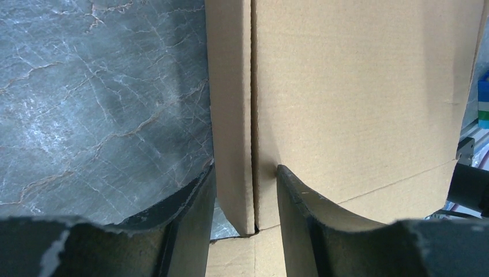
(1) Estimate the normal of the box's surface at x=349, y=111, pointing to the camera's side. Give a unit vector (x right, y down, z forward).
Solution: x=0.47, y=0.20, z=-0.86
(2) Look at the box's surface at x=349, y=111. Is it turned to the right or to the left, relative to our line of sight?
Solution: right
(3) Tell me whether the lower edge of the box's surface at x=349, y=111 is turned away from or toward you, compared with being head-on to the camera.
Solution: away
